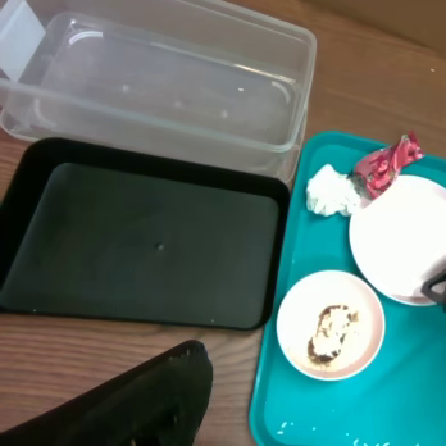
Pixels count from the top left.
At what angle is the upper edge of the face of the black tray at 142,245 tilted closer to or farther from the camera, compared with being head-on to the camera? farther by 18 degrees
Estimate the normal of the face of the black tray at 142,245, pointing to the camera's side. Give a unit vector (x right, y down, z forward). [-0.04, -0.34, -0.94]
